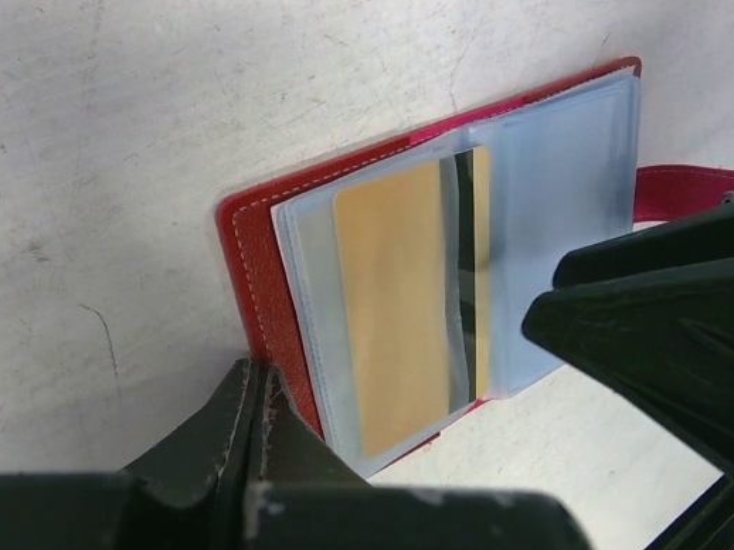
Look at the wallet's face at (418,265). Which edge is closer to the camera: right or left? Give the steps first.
Normal (right, down, forward): [0.57, 0.23, -0.79]
Result: Left
